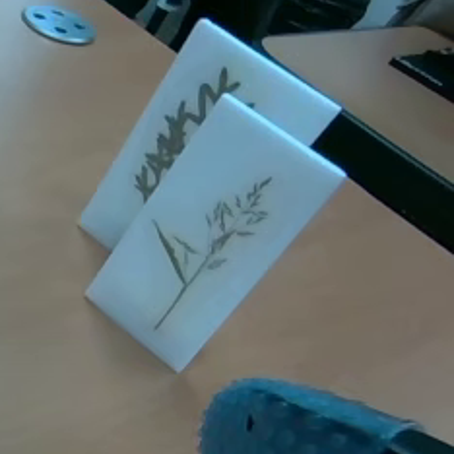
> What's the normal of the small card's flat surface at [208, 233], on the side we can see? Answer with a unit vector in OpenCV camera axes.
x=-0.38, y=0.23, z=-0.90
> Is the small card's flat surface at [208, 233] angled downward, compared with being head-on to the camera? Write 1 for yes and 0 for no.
1
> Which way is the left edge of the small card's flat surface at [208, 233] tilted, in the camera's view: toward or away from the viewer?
away
